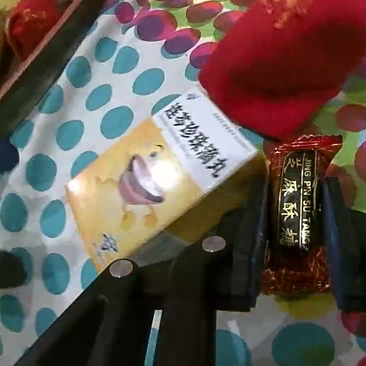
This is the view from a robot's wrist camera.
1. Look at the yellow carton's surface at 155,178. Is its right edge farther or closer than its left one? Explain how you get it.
Normal (right, down, forward): (-0.38, -0.37, -0.84)
Result: Closer
